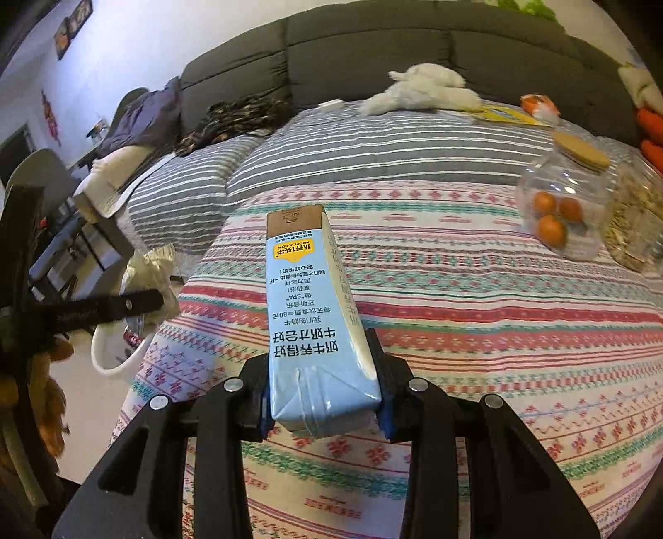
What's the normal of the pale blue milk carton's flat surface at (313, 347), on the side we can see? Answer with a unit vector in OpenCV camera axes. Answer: [-0.04, -0.64, -0.77]
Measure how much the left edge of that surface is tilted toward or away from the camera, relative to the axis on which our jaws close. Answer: 4 degrees away from the camera.
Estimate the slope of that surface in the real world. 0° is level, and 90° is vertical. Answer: 10 degrees.
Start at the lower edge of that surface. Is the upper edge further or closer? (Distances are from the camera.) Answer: Further.
